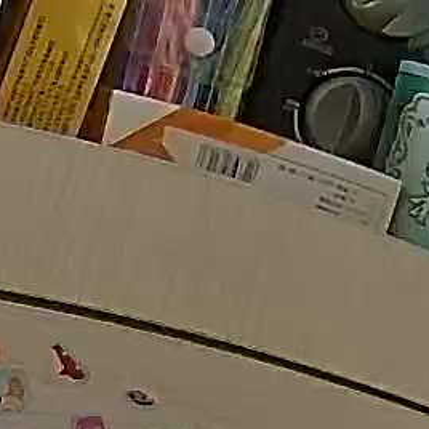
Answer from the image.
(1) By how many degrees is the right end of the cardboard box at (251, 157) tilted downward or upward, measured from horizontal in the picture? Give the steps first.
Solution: Ends: right (393, 208); left (106, 115)
Result: Down by 18°
